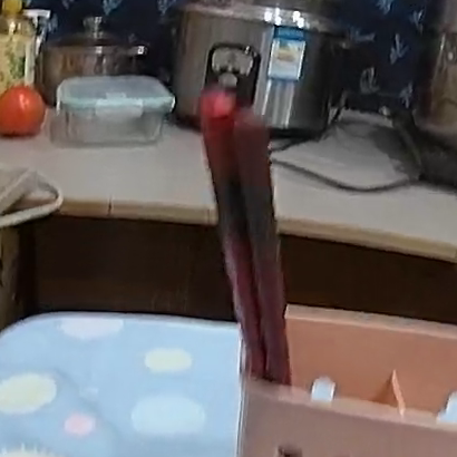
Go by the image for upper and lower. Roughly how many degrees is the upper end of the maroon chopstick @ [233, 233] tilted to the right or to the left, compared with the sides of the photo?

10 degrees left.

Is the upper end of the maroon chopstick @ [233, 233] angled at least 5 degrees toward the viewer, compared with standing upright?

Yep.

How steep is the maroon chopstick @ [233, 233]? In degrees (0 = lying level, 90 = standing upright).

69 degrees.

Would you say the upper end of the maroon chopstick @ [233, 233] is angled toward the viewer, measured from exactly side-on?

Yep.

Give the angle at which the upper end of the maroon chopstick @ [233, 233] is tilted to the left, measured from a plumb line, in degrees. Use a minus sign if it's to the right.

12

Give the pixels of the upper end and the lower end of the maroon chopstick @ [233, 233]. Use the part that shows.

[209, 88] and [259, 378]

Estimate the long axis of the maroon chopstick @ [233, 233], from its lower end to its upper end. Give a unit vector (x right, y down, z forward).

[-0.14, -0.79, -0.60]

